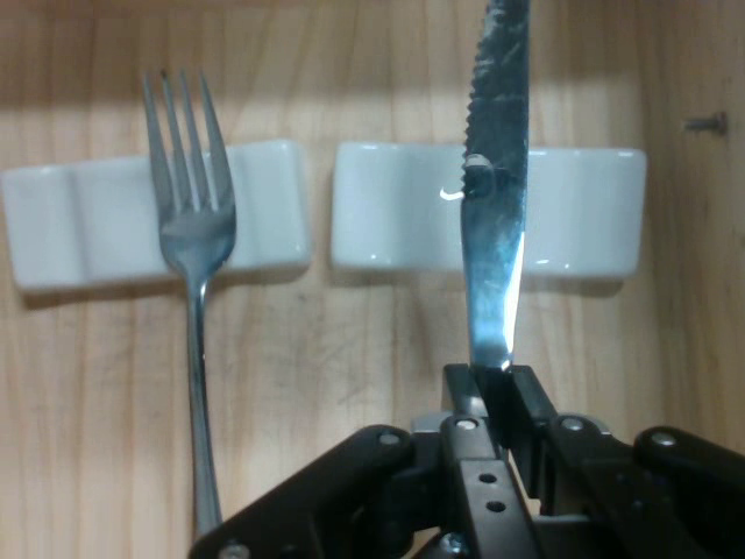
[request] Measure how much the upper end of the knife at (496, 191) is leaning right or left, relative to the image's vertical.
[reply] Right by 2°
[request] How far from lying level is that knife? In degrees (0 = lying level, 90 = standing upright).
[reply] 10°
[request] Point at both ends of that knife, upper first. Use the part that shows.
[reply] (504, 0) and (490, 368)
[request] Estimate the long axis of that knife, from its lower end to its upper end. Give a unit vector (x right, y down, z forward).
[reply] [0.02, -1.00, -0.10]
